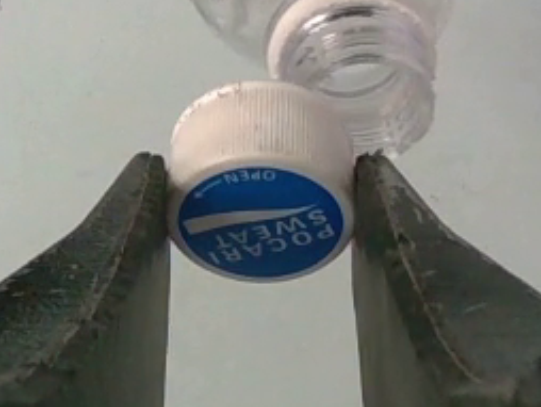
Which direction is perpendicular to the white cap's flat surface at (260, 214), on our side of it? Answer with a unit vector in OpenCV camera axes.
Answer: x=0.00, y=0.66, z=-0.75
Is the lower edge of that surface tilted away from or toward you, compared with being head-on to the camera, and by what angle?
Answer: 42 deg away
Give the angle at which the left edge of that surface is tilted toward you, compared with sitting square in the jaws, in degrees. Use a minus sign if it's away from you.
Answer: 0
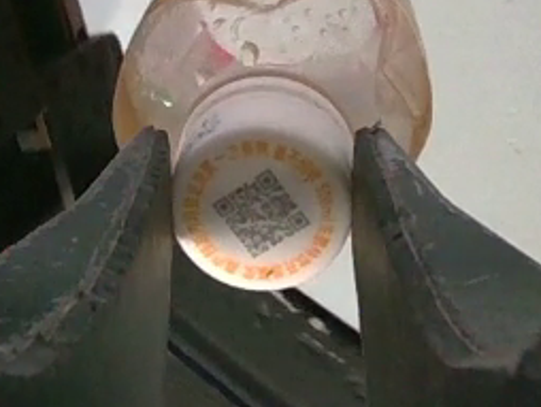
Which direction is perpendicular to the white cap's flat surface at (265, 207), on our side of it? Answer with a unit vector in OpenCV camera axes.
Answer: x=0.01, y=0.48, z=-0.88
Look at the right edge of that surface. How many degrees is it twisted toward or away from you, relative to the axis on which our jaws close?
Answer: 1 deg away
